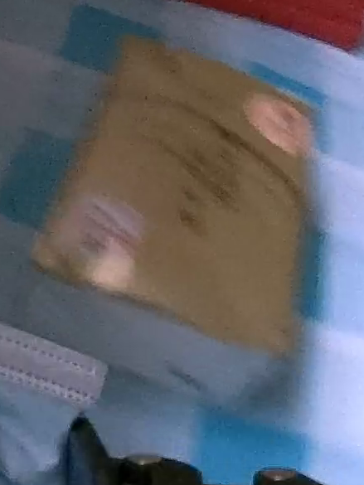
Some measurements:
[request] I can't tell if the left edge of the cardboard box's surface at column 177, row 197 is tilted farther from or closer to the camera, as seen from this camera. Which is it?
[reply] closer
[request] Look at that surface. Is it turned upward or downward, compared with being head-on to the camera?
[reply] up
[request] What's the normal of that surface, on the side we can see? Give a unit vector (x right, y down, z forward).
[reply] (0.33, -0.50, -0.80)
